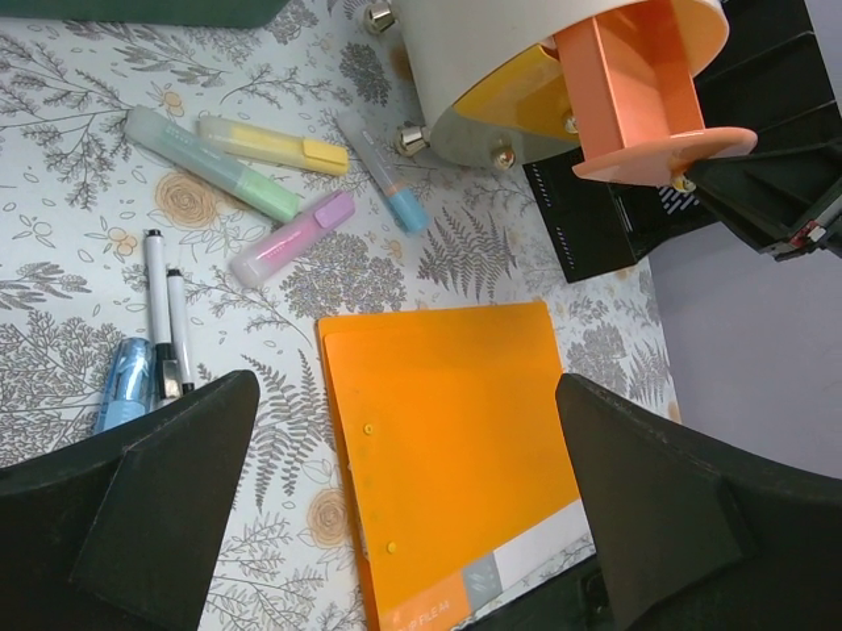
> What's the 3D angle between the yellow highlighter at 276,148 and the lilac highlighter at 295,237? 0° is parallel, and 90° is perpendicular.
37 degrees
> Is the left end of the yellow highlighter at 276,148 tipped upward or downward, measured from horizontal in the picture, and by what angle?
upward by 13 degrees
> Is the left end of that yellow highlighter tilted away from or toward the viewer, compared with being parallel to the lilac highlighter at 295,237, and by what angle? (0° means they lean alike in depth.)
away from the viewer by 15 degrees
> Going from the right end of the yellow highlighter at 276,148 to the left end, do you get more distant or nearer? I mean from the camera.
nearer
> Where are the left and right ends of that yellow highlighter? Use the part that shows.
198,130 and 349,164
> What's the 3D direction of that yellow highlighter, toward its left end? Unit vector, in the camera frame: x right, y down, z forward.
[-0.78, -0.02, -0.63]
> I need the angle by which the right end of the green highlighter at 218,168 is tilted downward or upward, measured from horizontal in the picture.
downward by 29 degrees
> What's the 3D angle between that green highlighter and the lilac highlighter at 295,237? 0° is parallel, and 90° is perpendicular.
60 degrees
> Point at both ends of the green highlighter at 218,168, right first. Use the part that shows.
297,213 and 127,117
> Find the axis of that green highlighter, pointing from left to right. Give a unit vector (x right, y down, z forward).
[0.77, 0.40, 0.50]
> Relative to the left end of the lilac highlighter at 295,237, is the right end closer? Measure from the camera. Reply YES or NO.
NO
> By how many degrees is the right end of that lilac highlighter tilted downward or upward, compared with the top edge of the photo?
upward by 34 degrees
